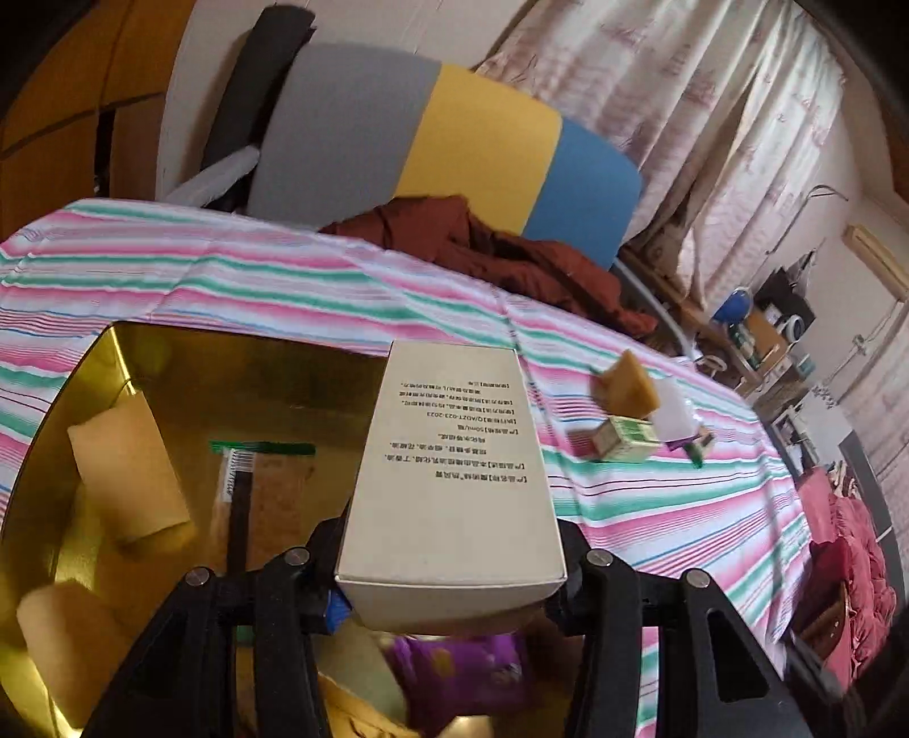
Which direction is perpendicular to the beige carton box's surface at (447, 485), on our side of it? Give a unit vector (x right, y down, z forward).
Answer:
(0.06, -0.81, -0.59)
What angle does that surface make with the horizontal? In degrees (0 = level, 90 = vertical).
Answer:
20°
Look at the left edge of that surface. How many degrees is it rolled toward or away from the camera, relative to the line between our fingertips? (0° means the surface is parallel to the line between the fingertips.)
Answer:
toward the camera by 2°
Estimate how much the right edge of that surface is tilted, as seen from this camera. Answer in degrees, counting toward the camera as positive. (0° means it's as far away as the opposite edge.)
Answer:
-3
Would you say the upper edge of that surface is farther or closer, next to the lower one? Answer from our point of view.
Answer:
farther
